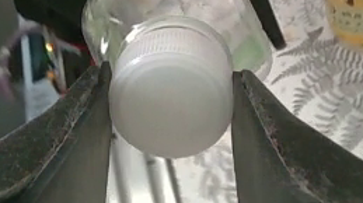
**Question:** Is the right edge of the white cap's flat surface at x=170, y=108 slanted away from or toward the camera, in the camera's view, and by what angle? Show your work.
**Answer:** Normal (right, down, forward): [0.00, 0.52, -0.85]
Result: toward by 1 degree

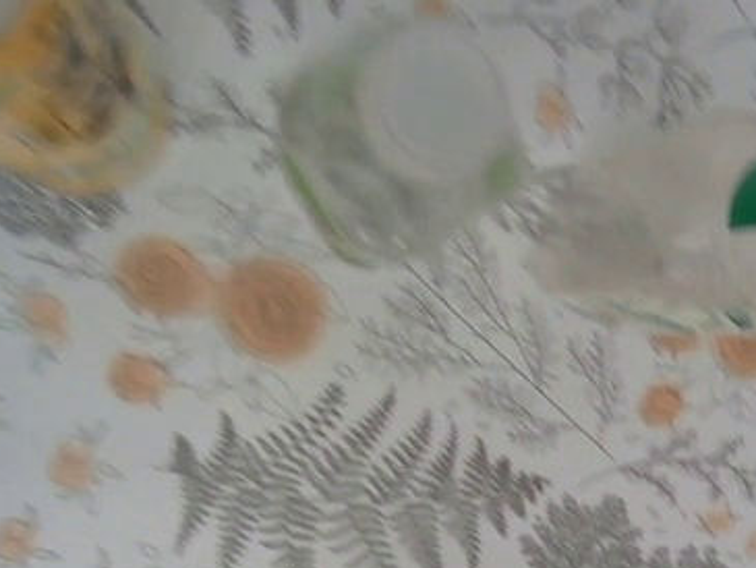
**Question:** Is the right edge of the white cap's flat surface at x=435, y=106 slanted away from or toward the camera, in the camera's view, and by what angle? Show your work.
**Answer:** Normal (right, down, forward): [0.04, 0.15, -0.99]
Result: away by 6 degrees

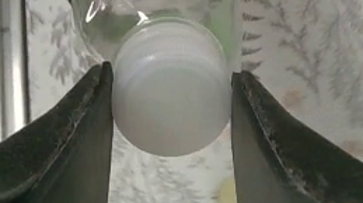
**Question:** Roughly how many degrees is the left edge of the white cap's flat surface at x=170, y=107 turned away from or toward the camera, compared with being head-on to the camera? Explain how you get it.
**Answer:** Normal (right, down, forward): [0.11, 0.51, -0.86]
Result: toward by 6 degrees

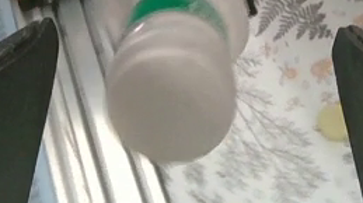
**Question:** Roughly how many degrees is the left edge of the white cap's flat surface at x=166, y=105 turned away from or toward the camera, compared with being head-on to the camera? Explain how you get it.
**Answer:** Normal (right, down, forward): [-0.07, 0.46, -0.89]
Result: away by 6 degrees

